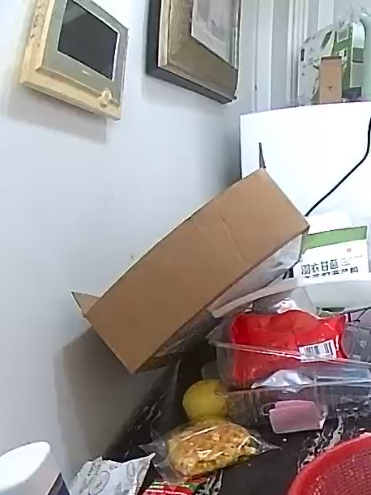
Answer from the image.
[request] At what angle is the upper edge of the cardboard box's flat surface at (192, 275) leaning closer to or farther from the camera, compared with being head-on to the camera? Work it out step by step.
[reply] Normal (right, down, forward): (-0.12, -0.13, -0.98)
Result: Farther by 4°
